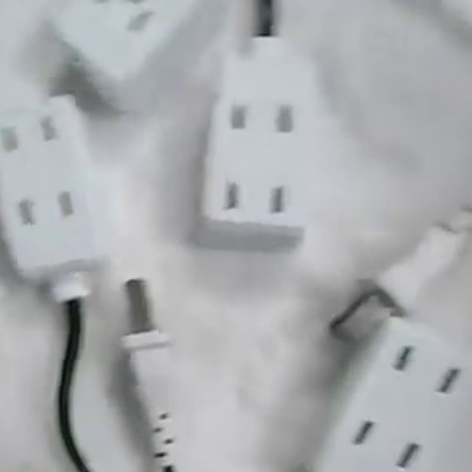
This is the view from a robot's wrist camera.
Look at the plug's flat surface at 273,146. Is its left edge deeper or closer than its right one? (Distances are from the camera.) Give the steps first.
Normal (right, down, forward): (0.32, -0.32, -0.89)
Result: closer
